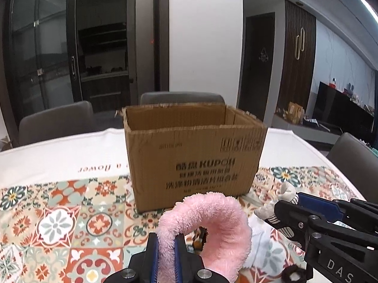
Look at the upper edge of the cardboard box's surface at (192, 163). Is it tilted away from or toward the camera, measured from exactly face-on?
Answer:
toward
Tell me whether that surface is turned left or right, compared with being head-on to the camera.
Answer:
right
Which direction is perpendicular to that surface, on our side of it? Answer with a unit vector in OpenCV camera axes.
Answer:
(0.31, 0.42, -0.85)
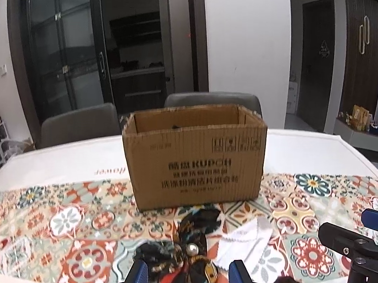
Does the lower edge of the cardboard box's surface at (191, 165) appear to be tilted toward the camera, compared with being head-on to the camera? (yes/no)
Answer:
no
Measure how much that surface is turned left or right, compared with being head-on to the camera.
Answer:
6° right
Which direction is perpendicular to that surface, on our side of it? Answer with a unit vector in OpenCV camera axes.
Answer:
(0.09, 0.39, -0.92)
